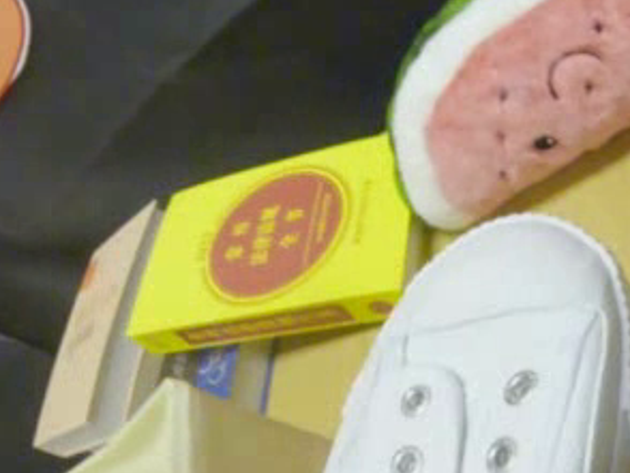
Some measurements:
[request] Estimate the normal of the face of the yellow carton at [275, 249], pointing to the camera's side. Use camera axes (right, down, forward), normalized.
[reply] (-0.51, -0.52, -0.68)
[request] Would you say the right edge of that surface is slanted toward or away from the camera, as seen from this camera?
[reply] Toward the camera
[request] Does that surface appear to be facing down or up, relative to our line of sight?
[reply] Up
